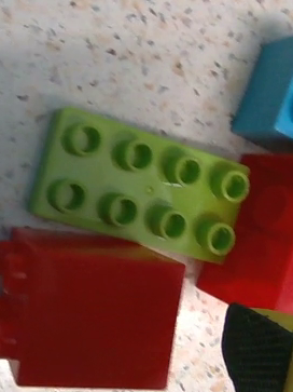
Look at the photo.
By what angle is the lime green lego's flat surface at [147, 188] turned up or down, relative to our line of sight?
4 degrees down
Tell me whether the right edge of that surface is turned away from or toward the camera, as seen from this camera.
away
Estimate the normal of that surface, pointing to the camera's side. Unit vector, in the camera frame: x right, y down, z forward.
[0.47, 0.08, -0.88]
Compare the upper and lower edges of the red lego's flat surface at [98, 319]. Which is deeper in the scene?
lower
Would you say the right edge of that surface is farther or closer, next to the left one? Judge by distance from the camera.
farther
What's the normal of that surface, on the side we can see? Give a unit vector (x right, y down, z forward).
[0.44, 0.12, -0.89]
